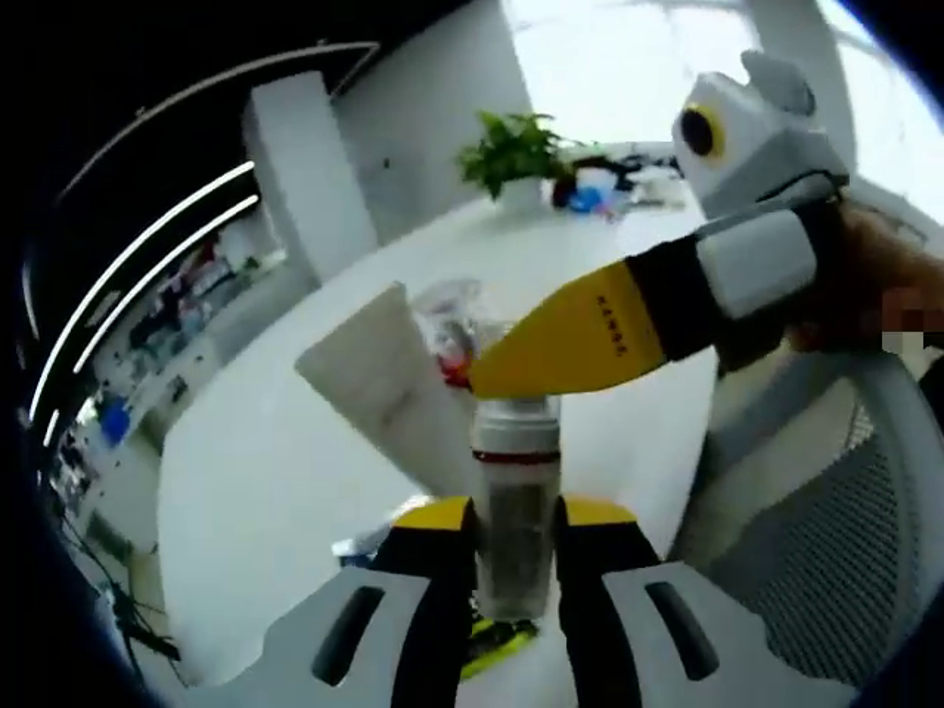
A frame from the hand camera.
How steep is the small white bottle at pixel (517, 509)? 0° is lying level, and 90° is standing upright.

52 degrees.

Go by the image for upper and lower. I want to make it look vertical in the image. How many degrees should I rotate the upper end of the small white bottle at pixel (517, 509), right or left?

Turn it left by 3 degrees.

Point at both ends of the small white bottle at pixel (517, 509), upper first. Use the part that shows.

(522, 396) and (509, 620)

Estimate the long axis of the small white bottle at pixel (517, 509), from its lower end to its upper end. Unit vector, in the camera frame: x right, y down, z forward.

x=0.02, y=-1.00, z=-0.05

